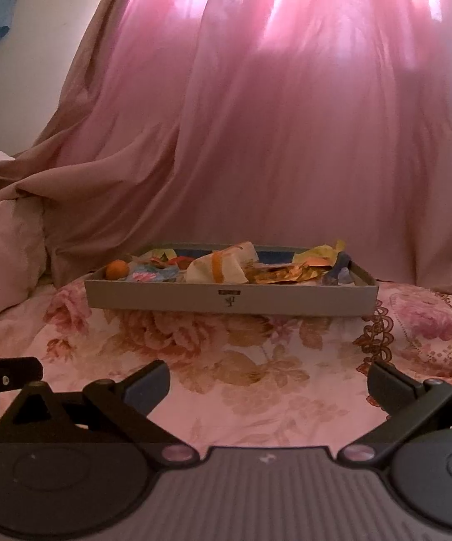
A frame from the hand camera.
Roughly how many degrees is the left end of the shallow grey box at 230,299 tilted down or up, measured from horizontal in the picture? 2 deg up.
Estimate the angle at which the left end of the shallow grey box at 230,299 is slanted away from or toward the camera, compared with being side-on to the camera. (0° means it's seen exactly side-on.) 9 deg away.
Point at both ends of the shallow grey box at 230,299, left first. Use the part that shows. 84,294 and 377,302
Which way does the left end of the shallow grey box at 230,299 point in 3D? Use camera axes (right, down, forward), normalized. x=-0.99, y=-0.02, z=0.14
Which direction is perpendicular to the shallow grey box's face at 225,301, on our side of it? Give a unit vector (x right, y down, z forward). x=-0.14, y=0.33, z=-0.94
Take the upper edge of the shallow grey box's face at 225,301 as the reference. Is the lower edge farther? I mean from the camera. Yep.
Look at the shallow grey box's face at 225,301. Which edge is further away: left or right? Left.
